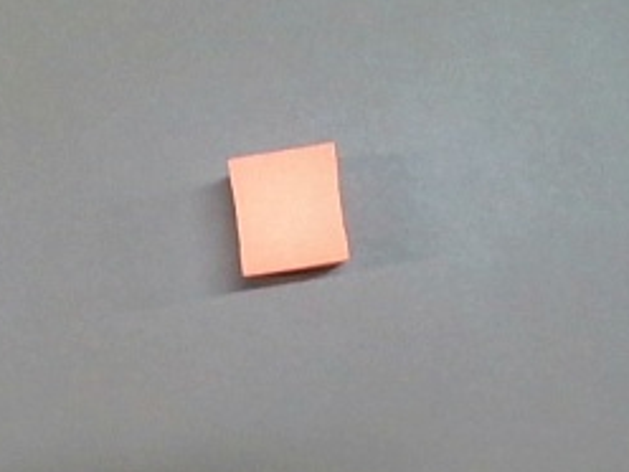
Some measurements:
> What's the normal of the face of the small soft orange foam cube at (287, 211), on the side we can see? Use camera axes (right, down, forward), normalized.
[0.04, -0.04, -1.00]
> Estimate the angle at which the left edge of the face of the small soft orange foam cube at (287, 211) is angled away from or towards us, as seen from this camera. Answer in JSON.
{"direction": "towards", "degrees": 1}
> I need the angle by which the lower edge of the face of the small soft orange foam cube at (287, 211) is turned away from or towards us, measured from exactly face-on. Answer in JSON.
{"direction": "towards", "degrees": 3}
